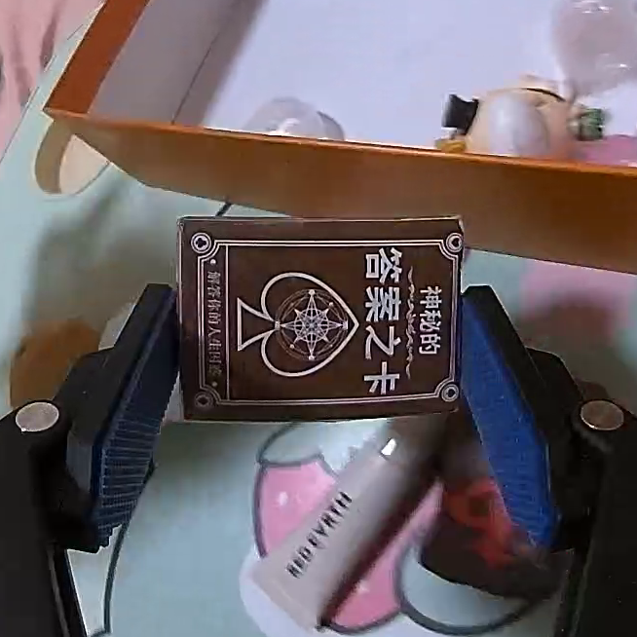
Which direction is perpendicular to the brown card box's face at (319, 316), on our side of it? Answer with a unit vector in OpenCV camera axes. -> [0.04, 0.12, -0.99]
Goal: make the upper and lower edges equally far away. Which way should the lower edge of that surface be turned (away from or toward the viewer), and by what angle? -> Turn it toward the viewer by 6°.
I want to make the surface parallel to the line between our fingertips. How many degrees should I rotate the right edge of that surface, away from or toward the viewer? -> Turn it toward the viewer by 2°.
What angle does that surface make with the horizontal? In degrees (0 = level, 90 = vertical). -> 36°.
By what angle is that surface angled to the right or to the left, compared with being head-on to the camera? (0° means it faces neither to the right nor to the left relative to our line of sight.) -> Right by 3°.
